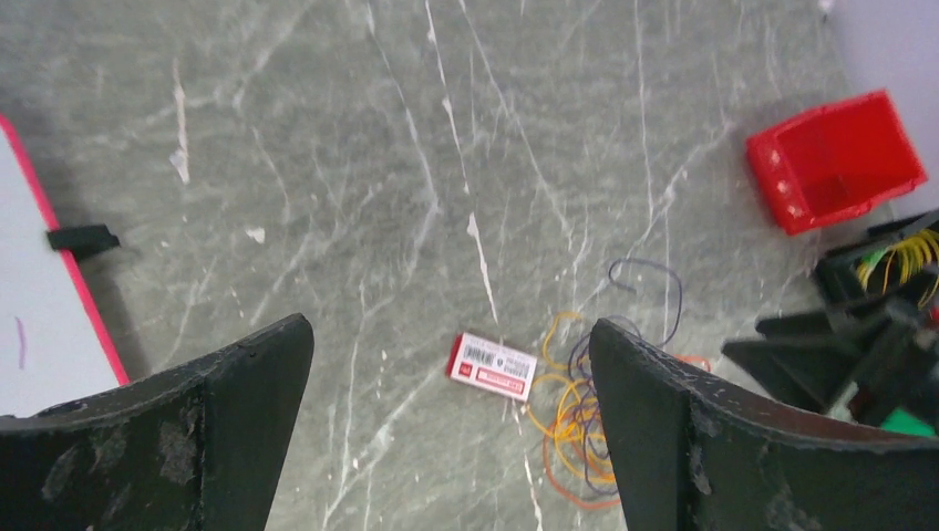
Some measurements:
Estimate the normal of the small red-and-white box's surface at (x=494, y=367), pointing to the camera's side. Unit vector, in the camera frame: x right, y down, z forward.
x=0.31, y=-0.20, z=-0.93
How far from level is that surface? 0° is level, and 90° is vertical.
1°
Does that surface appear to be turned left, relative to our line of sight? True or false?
false
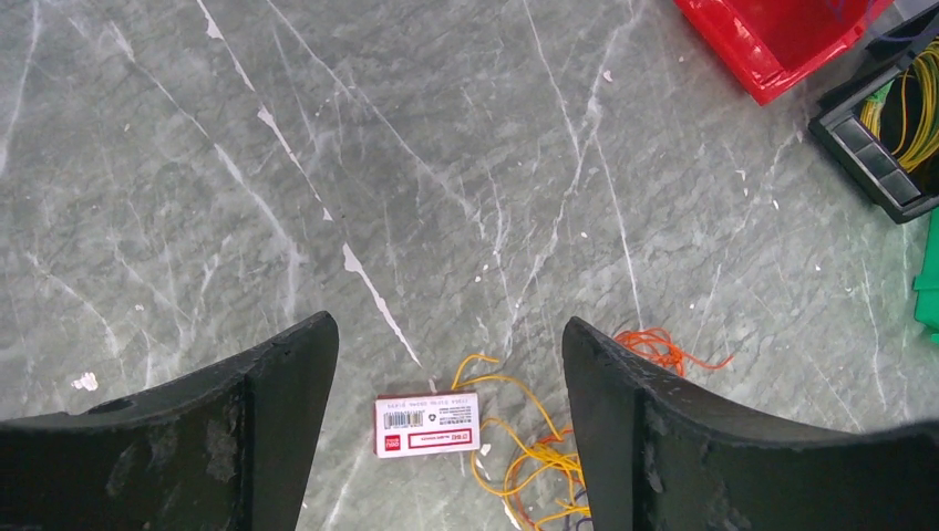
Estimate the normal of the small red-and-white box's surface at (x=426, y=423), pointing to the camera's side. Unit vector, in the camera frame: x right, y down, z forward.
x=0.20, y=-0.13, z=-0.97
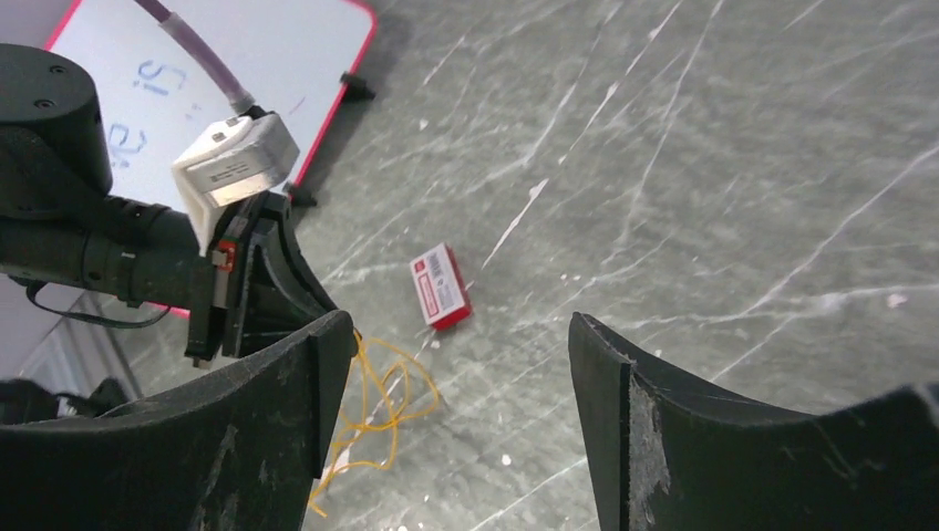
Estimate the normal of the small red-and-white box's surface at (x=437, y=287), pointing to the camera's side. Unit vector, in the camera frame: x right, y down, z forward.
x=-0.44, y=-0.41, z=-0.80
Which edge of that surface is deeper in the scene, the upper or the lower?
the upper edge
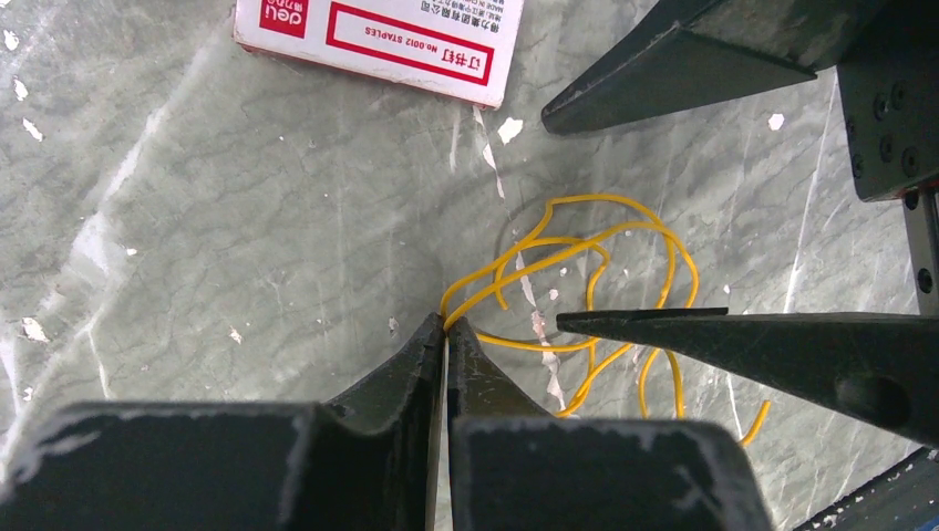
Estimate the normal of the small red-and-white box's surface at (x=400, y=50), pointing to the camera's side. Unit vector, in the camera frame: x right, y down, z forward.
x=0.30, y=0.28, z=-0.91
